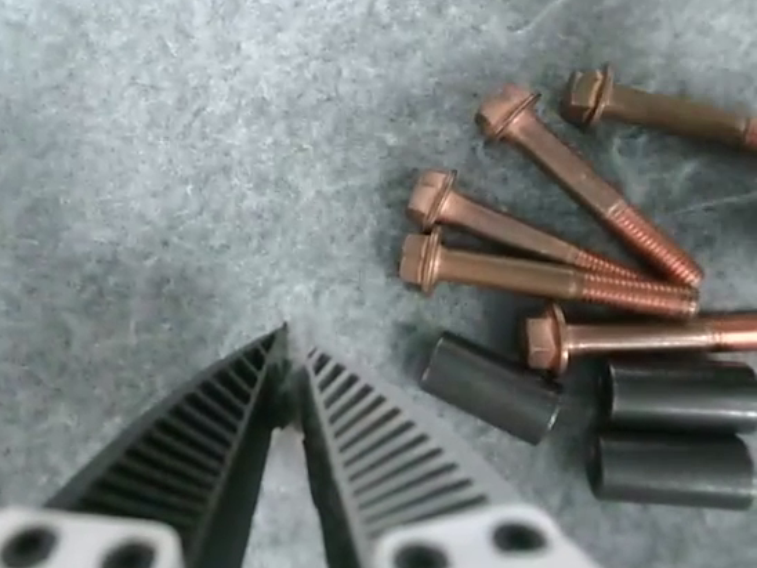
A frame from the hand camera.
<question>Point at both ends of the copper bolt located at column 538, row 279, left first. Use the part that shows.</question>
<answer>column 401, row 256 and column 697, row 305</answer>
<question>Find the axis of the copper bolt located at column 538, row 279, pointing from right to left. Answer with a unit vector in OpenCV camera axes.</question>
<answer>[-0.97, -0.17, 0.18]</answer>
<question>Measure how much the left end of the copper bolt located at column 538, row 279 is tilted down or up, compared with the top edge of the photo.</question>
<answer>up by 9 deg</answer>
